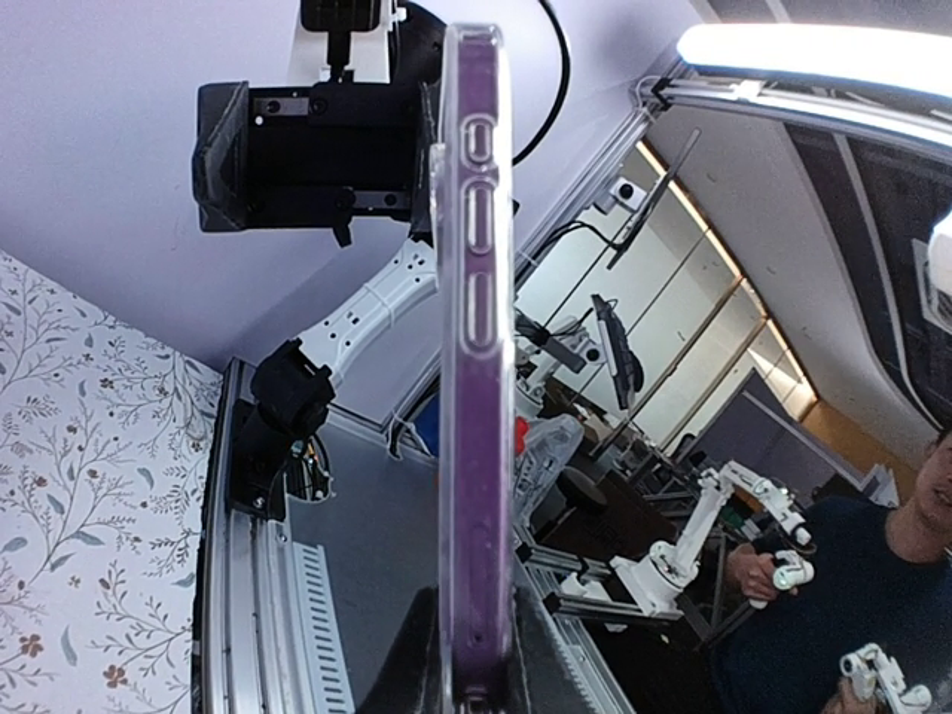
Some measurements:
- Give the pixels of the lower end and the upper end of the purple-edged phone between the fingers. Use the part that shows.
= (479, 710) and (473, 25)
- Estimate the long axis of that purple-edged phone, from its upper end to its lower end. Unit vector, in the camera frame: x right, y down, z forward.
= (0.01, 0.99, -0.13)
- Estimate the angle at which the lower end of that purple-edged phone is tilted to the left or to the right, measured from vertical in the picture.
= To the right by 1°
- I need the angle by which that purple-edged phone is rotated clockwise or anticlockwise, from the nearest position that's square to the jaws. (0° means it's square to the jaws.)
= 0°
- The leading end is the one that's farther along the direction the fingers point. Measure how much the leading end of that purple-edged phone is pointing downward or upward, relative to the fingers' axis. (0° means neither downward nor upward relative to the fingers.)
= Upward by 57°
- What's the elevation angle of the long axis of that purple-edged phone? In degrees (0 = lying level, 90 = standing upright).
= 47°
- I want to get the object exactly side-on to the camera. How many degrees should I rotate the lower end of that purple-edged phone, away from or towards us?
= Turn it away from us by 10°
